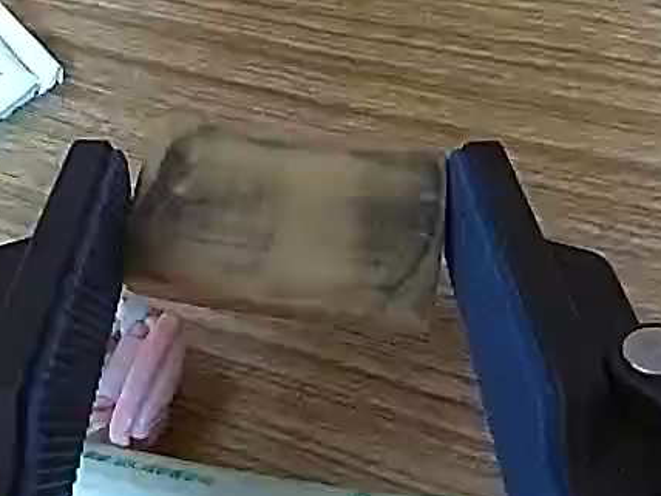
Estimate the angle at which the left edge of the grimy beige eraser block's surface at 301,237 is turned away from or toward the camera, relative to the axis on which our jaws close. 4 degrees away
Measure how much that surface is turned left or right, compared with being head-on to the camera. 2 degrees left
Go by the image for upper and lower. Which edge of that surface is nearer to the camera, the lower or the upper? lower
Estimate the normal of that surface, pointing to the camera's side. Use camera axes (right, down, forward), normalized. [-0.01, -0.26, -0.97]
